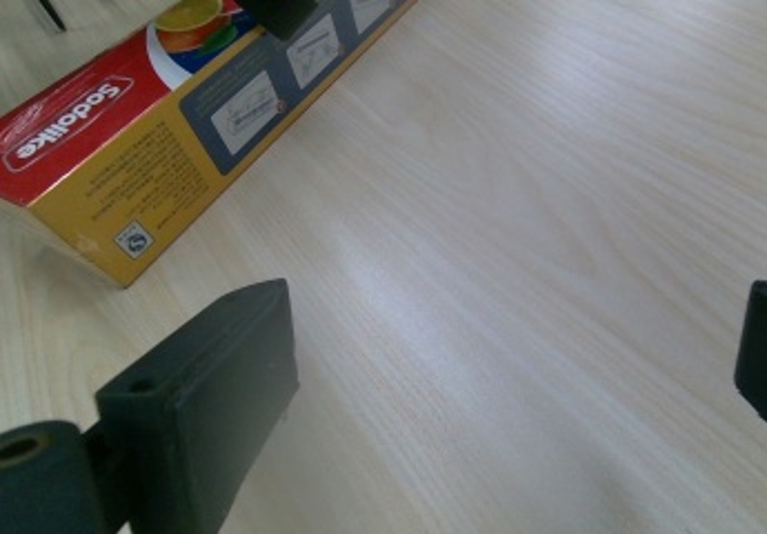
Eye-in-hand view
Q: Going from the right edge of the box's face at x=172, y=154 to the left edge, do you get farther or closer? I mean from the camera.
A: closer
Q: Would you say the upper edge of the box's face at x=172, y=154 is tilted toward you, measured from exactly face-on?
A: yes
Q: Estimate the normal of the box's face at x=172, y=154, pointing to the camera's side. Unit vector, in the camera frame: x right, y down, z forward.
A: [0.82, 0.30, -0.49]
